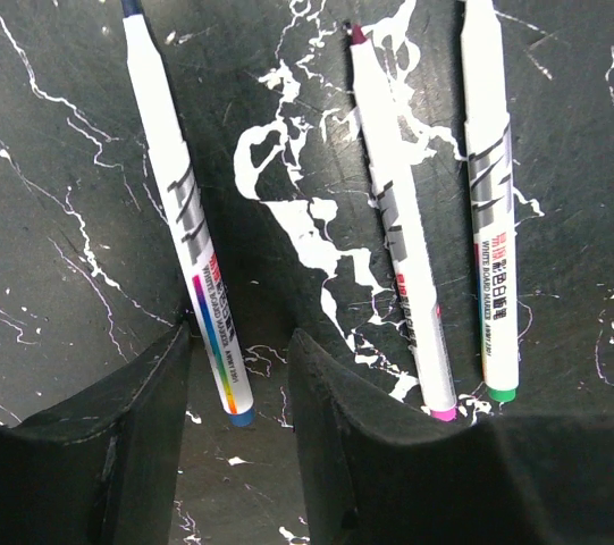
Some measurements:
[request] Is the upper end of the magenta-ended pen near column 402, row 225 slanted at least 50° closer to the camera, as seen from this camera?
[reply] Nope
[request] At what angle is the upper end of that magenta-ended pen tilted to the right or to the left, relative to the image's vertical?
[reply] 13° left
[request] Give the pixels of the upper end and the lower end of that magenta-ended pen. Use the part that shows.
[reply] column 355, row 25 and column 446, row 421
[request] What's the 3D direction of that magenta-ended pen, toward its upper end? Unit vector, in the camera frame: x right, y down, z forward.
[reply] [-0.29, -0.83, -0.48]
